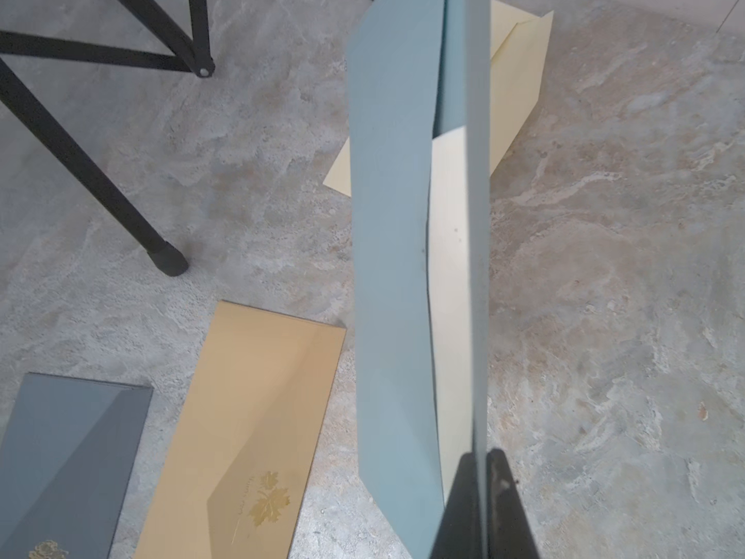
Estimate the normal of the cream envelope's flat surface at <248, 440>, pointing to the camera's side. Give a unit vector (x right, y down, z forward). x=-0.33, y=-0.20, z=-0.92
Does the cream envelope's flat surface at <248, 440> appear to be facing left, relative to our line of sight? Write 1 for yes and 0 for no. 1
